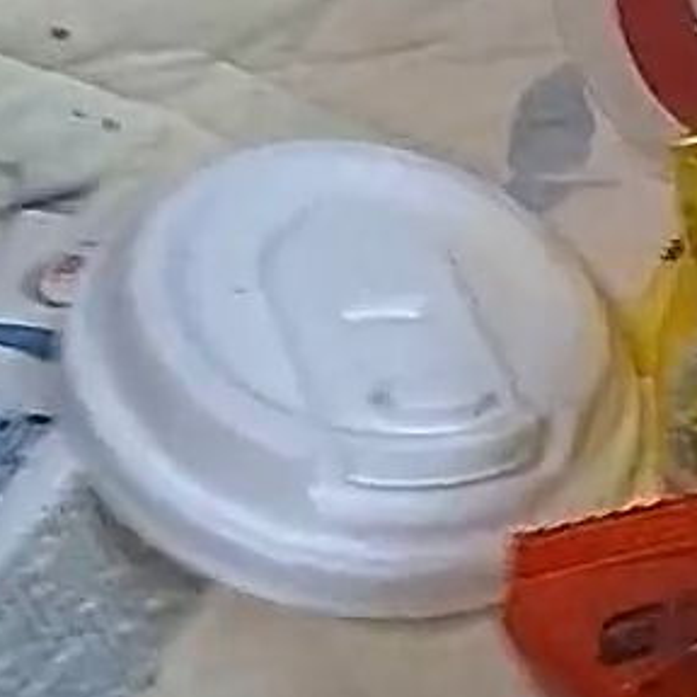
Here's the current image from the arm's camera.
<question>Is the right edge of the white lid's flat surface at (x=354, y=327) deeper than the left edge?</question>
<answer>yes</answer>
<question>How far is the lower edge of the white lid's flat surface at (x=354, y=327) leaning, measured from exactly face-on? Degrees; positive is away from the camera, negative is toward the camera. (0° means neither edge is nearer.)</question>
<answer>-46</answer>
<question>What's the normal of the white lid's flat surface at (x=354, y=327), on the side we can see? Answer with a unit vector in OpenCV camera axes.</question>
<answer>(0.16, -0.70, -0.70)</answer>
